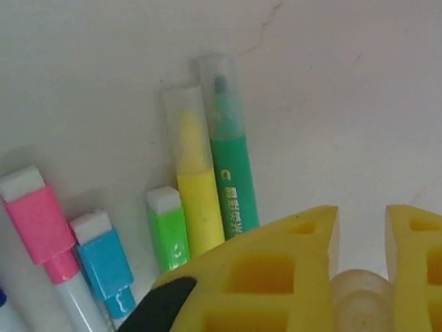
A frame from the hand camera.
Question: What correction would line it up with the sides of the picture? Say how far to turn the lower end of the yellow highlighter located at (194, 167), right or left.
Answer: Turn it 10 deg left

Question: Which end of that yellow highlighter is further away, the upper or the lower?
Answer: The lower end

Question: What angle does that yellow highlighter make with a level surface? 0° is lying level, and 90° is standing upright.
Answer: 11 deg

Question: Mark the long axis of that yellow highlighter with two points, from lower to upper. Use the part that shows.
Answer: (208, 252) and (180, 86)

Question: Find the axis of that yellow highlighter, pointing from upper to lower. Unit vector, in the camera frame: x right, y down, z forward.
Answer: (0.19, 0.97, 0.15)

